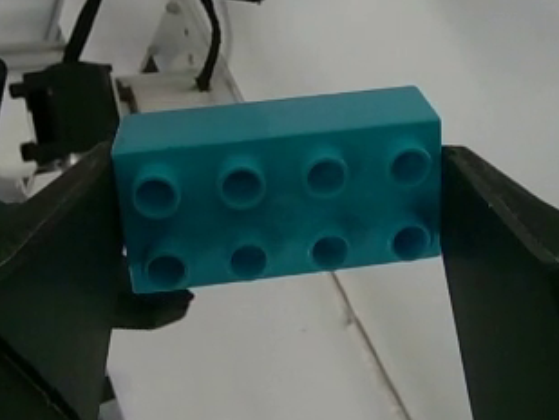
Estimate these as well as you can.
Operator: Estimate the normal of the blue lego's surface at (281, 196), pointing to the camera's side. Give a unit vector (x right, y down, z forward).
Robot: x=0.09, y=0.39, z=-0.92
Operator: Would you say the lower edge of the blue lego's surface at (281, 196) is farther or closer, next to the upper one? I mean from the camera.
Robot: Farther.
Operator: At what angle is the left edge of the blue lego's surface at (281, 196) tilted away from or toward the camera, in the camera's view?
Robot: Toward by 6°.
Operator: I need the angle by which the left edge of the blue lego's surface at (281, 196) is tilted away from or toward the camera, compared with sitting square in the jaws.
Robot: Toward by 6°.
